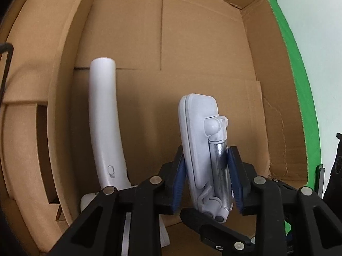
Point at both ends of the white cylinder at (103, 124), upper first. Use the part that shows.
(101, 57) and (117, 190)
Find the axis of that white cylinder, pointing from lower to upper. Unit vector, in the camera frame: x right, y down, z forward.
(-0.20, -0.98, 0.09)
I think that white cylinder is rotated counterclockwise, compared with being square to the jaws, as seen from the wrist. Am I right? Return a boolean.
True
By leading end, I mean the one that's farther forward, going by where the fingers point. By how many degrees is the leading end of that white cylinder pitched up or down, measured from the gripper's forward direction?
Up by 65 degrees.
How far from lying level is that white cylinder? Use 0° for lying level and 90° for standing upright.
4 degrees.
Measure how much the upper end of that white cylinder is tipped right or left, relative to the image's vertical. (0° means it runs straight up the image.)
Left by 7 degrees.
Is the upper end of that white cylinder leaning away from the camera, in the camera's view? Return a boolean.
True
